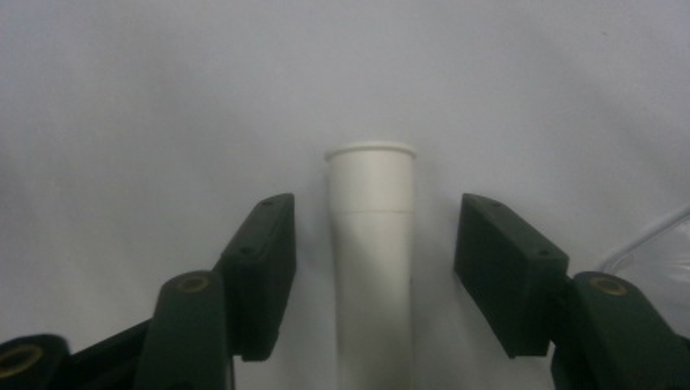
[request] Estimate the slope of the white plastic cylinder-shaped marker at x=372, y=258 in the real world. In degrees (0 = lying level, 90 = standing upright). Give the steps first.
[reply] Ends: lower x=377, y=389; upper x=368, y=142
Axis, upper to lower (right, down, forward): (0.03, 1.00, -0.04)
Up: (-0.11, -0.16, -0.98)
Result: 7 deg
